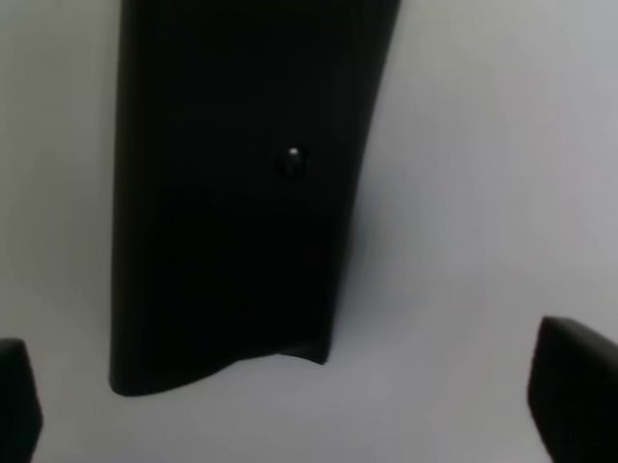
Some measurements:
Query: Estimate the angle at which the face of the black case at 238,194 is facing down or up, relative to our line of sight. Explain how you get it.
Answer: Normal (right, down, forward): x=0.09, y=0.47, z=-0.88
Result: 24 deg down
